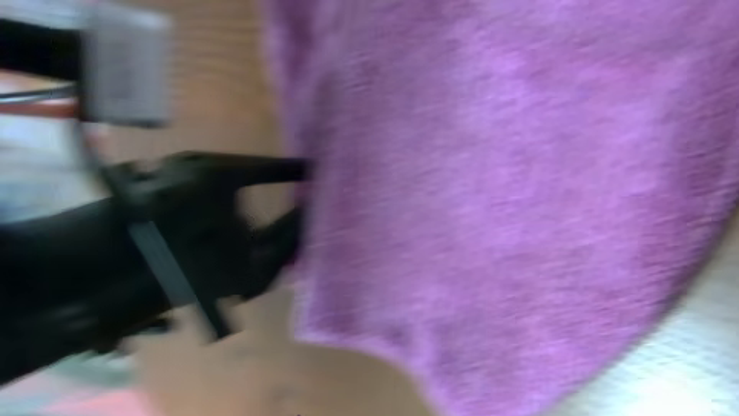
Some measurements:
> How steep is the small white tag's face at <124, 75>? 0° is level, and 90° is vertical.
82 deg
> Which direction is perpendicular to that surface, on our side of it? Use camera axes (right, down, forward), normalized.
[0.42, 0.12, -0.90]
